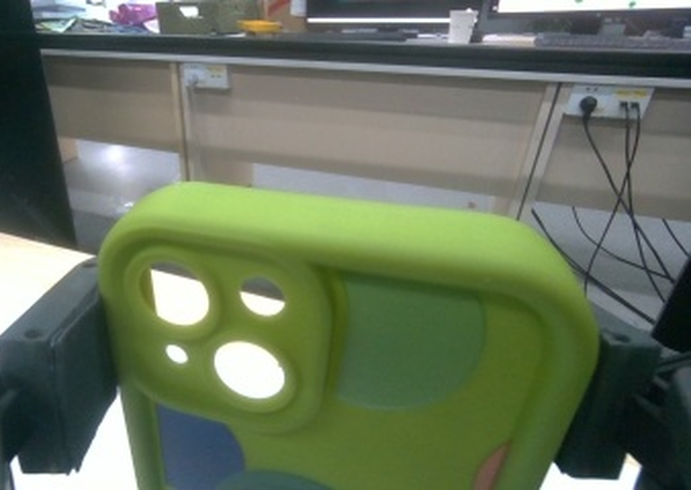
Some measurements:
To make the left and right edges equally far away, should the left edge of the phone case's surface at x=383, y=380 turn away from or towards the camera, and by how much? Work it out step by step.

Normal (right, down, forward): (-0.07, 0.41, -0.91)
Result: Turn it towards the camera by 1°

